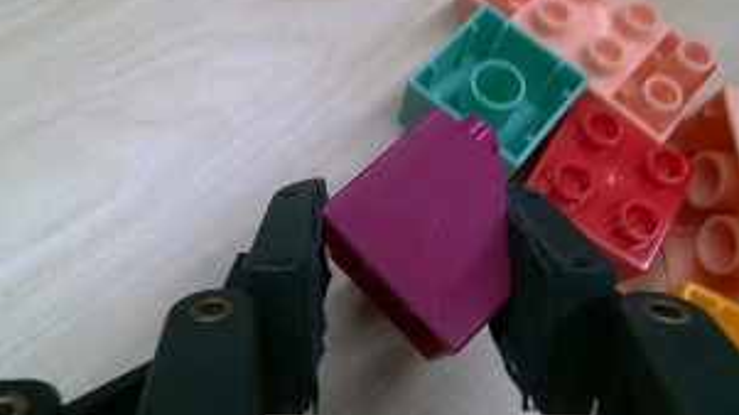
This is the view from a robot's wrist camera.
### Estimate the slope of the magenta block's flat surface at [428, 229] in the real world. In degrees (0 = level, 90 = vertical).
3 degrees

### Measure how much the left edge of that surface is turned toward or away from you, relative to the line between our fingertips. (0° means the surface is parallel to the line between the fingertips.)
1 degree toward me

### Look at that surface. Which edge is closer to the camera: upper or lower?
the lower edge

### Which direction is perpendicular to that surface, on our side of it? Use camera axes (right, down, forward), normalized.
x=0.04, y=-0.32, z=-0.95

